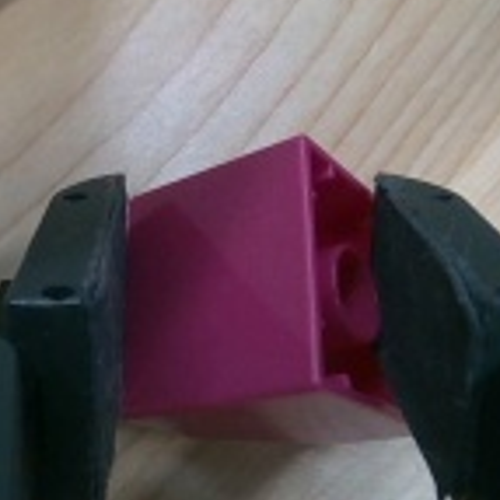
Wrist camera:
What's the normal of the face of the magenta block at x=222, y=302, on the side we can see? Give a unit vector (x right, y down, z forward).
(-0.58, -0.29, -0.76)
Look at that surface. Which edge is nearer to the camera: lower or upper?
Lower.
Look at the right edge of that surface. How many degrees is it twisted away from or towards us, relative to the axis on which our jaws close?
Towards by 40 degrees.
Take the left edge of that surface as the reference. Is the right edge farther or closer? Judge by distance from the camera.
Closer.
